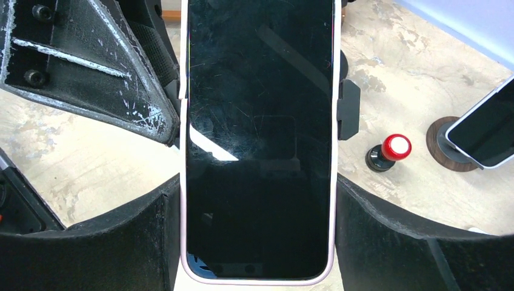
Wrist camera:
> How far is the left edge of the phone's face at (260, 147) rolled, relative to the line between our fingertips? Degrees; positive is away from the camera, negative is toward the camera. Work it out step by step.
Normal (right, down, forward): [-0.04, -0.02, -1.00]
Line between the fingertips: [1.00, 0.00, -0.02]
Result: 1
